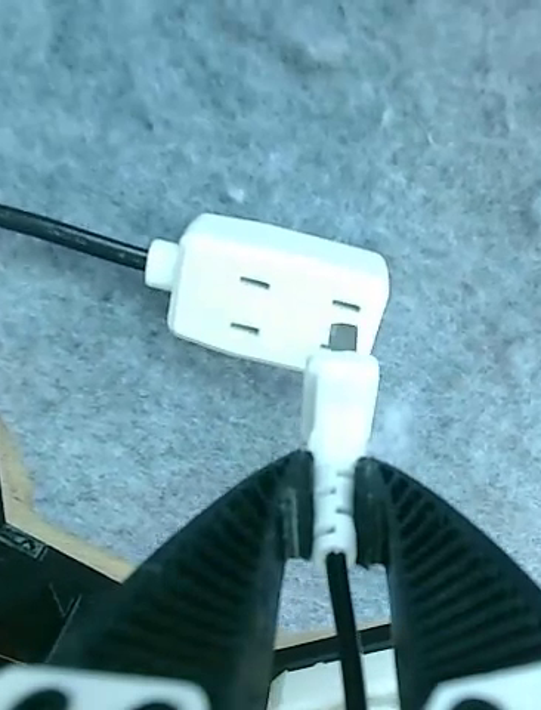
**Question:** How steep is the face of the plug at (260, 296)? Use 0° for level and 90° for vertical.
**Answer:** 3 degrees

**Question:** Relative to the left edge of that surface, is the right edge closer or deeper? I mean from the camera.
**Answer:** closer

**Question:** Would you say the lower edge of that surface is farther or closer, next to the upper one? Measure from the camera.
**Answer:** farther

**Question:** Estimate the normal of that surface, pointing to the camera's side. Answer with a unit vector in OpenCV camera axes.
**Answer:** (-0.18, 0.43, -0.88)

